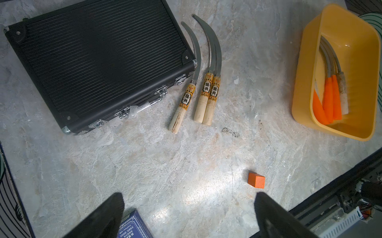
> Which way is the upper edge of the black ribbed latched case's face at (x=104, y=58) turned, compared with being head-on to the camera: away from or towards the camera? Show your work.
Normal (right, down, forward): (0.23, -0.08, -0.97)
Result: Away
